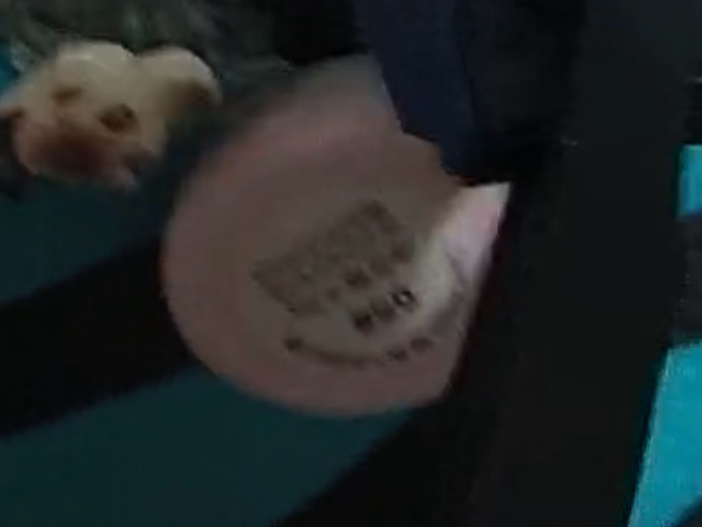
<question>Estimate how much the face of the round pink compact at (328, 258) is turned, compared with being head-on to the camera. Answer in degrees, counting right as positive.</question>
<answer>-5</answer>
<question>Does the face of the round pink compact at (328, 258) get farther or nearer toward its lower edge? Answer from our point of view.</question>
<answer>farther</answer>
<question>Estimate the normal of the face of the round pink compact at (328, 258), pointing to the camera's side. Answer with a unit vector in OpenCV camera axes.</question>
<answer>x=-0.05, y=0.48, z=-0.88</answer>
